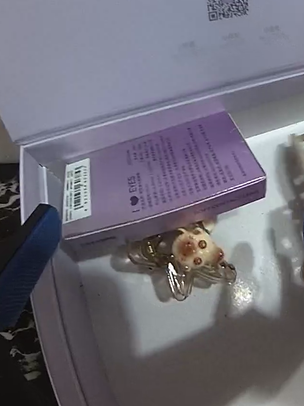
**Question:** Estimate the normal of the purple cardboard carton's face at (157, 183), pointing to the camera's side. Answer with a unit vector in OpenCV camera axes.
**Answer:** (-0.26, -0.52, -0.81)

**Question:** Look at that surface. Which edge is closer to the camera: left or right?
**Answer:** right

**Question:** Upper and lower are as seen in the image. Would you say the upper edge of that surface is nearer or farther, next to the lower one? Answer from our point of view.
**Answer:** farther

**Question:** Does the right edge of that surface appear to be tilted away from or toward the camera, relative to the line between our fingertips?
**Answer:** toward

